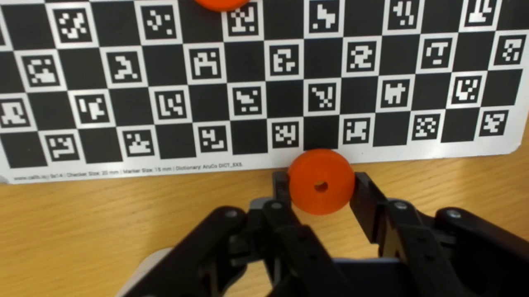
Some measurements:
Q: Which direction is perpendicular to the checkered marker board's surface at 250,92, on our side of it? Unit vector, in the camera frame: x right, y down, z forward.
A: (0.06, 0.33, -0.94)
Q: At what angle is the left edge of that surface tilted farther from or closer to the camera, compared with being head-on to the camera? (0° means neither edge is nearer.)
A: closer to the camera by 1°
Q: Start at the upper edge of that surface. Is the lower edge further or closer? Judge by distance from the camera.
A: further
